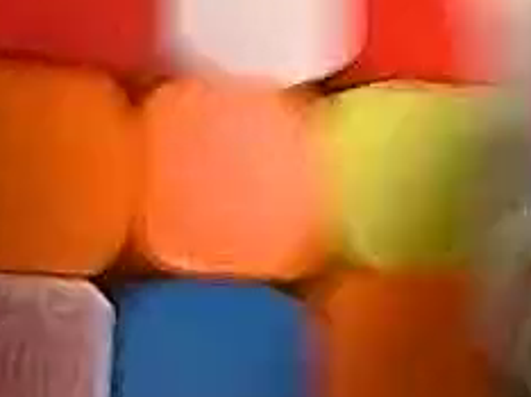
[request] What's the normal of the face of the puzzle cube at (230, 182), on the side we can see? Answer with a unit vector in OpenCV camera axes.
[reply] x=0.35, y=-0.05, z=-0.94
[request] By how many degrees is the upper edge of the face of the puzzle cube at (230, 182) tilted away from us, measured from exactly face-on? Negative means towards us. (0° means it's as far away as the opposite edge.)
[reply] 4
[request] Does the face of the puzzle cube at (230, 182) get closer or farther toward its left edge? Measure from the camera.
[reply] Closer.
